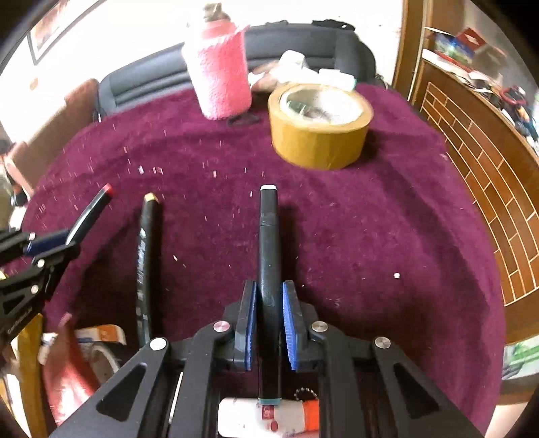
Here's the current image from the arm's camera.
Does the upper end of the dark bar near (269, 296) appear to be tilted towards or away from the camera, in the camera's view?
Away
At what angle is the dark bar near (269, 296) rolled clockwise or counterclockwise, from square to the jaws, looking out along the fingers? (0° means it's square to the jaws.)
0 degrees
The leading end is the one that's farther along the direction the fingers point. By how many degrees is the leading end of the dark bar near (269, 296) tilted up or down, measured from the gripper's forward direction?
Up by 46 degrees
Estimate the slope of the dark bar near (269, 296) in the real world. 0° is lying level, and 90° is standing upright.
0 degrees
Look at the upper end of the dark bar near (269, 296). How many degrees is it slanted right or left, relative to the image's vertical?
0 degrees
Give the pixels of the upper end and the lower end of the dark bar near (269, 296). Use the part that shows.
(269, 185) and (269, 404)
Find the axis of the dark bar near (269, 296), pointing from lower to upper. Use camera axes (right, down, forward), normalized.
[0.00, -0.84, 0.54]
